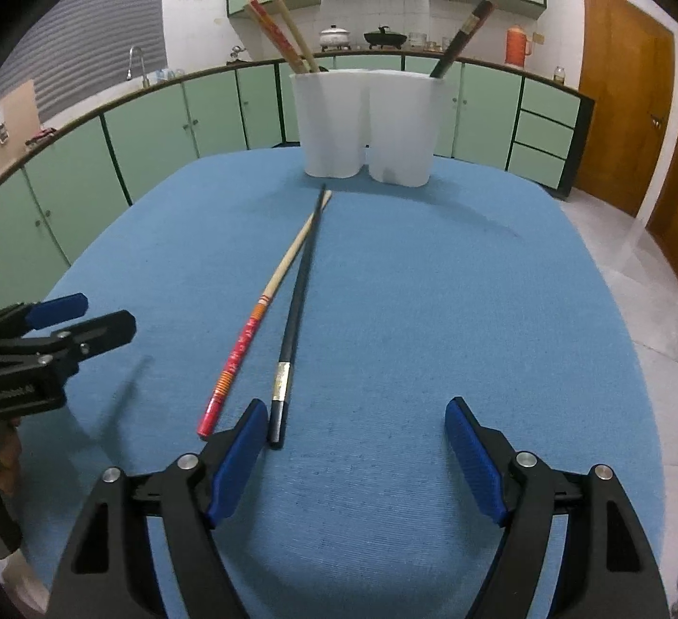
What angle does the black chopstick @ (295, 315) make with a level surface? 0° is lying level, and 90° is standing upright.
0 degrees
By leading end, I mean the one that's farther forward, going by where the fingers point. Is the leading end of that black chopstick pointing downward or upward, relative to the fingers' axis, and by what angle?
up by 36 degrees
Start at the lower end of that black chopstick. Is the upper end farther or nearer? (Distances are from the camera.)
farther
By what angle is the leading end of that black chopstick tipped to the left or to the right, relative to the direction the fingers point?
right by 1 degree
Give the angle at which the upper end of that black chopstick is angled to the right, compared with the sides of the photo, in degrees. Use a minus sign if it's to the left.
11
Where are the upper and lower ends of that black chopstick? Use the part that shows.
(325, 184) and (273, 448)
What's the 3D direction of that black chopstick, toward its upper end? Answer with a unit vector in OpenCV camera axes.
x=0.05, y=-0.74, z=0.67
